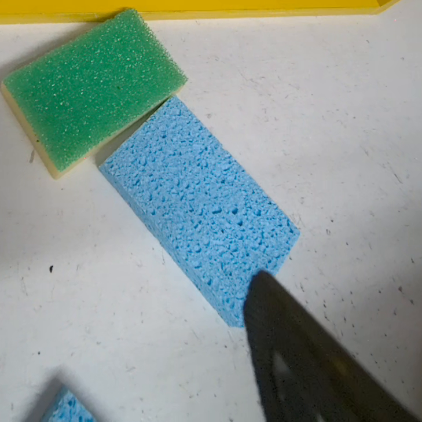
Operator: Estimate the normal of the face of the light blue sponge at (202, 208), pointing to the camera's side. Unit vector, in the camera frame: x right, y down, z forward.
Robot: x=0.49, y=-0.16, z=-0.85
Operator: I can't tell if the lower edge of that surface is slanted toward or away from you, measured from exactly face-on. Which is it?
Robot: Toward
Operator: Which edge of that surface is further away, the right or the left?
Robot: Right
